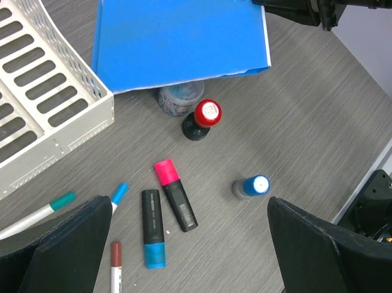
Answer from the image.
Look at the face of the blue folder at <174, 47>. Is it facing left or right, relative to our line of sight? Left.
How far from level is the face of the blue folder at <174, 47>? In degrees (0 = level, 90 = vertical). 30°.
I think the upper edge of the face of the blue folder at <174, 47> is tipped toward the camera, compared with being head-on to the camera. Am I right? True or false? False.
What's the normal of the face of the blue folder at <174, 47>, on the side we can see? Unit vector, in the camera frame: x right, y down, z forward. x=-0.23, y=-0.34, z=-0.91
